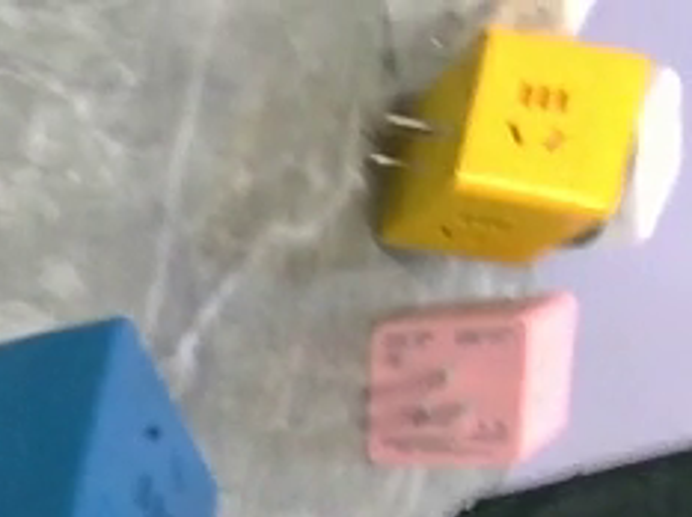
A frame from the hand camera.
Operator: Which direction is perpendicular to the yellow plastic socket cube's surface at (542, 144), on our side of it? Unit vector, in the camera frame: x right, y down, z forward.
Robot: (0.43, -0.24, -0.87)
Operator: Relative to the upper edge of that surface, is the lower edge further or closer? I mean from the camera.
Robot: closer
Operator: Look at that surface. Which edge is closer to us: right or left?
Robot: left
